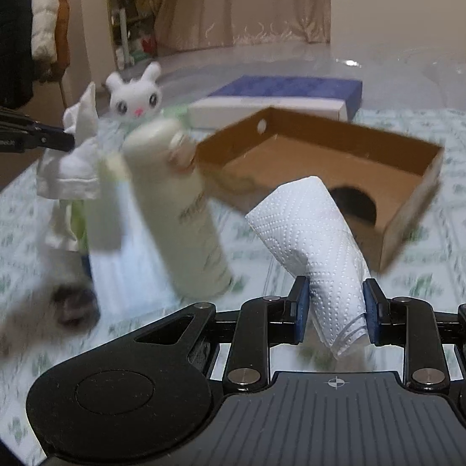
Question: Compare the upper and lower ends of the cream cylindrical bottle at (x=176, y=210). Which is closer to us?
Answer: The upper end.

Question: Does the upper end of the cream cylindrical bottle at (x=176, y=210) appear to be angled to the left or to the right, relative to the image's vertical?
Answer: To the left.

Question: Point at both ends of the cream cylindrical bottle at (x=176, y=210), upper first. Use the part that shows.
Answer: (x=149, y=121) and (x=211, y=297)

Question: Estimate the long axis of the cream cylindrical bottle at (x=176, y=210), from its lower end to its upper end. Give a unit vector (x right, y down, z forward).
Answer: x=-0.23, y=-0.78, z=-0.58

